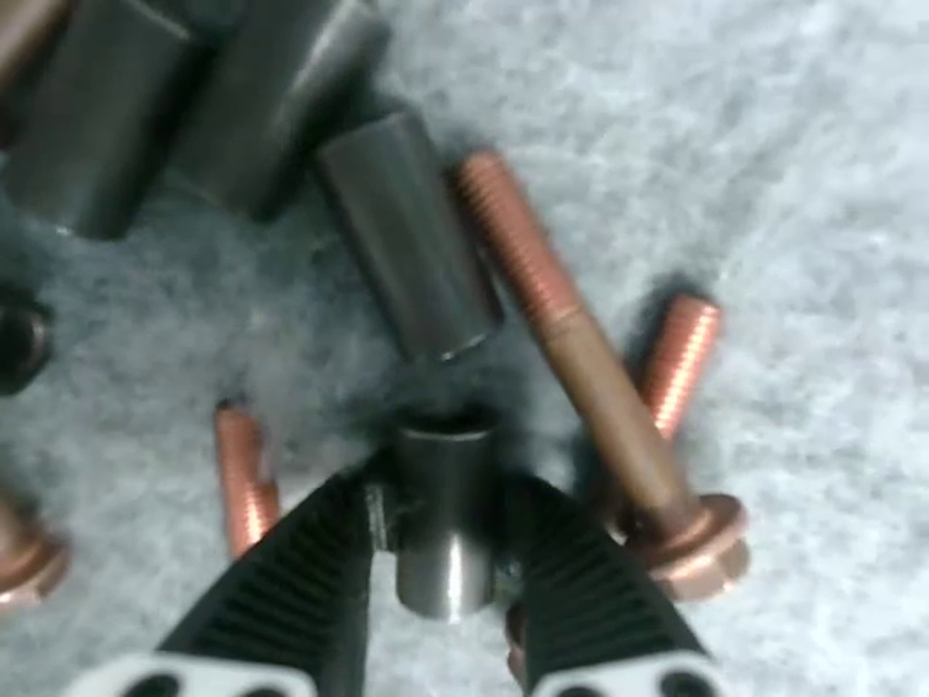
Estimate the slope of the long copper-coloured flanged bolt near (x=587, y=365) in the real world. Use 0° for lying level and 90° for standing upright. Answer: 10°
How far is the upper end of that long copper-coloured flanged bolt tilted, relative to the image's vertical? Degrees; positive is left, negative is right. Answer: 30
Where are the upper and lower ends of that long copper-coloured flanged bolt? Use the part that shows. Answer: (x=469, y=157) and (x=716, y=592)
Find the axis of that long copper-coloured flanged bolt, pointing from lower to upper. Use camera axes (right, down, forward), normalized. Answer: (-0.50, -0.87, -0.04)
